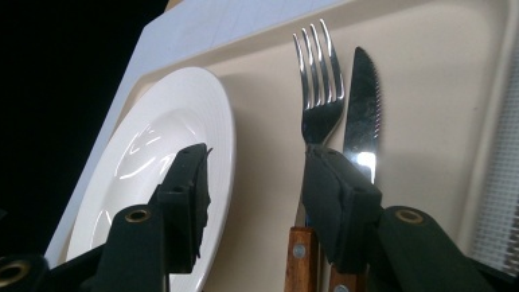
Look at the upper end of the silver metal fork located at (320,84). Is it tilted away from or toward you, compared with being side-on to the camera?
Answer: away
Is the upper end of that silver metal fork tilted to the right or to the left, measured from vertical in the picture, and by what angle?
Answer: 1 degree left
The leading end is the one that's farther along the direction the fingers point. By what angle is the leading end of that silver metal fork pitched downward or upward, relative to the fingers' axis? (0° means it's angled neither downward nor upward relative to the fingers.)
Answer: 52 degrees up
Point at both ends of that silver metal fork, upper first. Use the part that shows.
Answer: (319,19) and (321,144)
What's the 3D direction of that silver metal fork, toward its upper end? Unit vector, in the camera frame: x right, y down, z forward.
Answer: [0.06, -0.92, 0.40]
